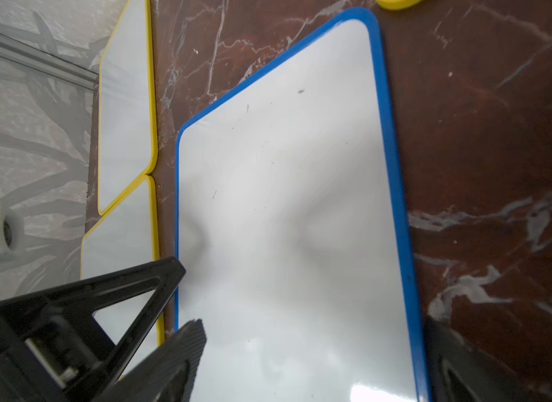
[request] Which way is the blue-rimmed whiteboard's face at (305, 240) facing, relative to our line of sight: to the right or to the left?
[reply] left
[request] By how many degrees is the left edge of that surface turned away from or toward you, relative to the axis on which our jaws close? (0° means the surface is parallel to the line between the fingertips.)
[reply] 34 degrees away
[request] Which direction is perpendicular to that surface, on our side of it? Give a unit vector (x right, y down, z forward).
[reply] [-0.69, -0.08, -0.72]
